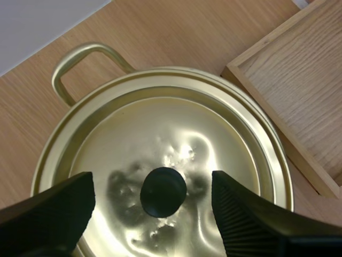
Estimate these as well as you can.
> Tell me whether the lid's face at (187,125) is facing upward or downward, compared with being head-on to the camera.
upward
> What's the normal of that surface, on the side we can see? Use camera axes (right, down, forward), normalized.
x=-0.02, y=-0.17, z=-0.99
